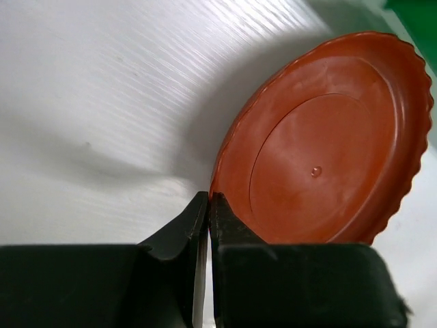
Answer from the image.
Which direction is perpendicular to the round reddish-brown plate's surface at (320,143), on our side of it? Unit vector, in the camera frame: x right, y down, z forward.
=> x=0.38, y=0.38, z=-0.84
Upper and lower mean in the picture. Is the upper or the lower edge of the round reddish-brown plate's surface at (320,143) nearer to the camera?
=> Upper
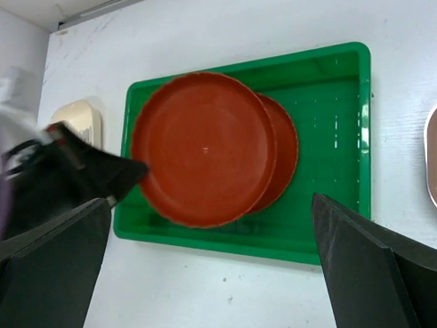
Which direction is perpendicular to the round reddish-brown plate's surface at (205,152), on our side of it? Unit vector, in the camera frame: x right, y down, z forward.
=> x=-0.33, y=0.00, z=-0.95
